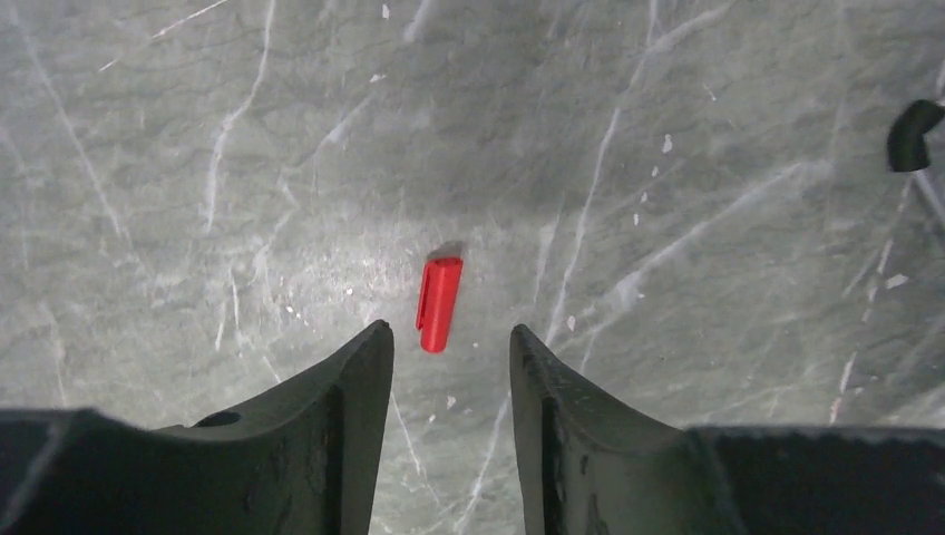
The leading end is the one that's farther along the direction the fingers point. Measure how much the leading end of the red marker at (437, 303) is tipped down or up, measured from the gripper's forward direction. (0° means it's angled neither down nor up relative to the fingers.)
Up by 63 degrees.
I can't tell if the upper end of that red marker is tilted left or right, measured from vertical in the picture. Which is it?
Right.
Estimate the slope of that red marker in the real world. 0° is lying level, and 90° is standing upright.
1 degree.
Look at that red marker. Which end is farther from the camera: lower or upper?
Lower.
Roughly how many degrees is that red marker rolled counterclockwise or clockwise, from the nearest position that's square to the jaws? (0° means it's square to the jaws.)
Clockwise by 11 degrees.
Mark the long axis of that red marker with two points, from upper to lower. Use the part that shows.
(445, 255) and (428, 352)
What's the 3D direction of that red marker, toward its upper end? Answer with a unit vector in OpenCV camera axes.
x=0.18, y=-0.90, z=-0.39
